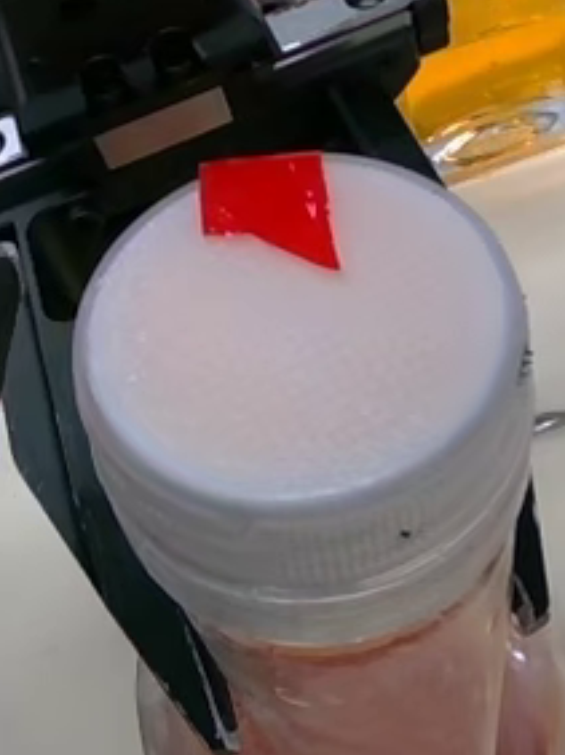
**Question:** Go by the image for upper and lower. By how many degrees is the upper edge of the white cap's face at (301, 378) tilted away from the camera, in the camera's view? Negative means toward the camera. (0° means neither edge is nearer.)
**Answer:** 34

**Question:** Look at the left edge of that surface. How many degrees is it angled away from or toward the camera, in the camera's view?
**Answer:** 3° away

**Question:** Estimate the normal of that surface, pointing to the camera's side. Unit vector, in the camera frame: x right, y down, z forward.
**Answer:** x=-0.05, y=-0.56, z=-0.83

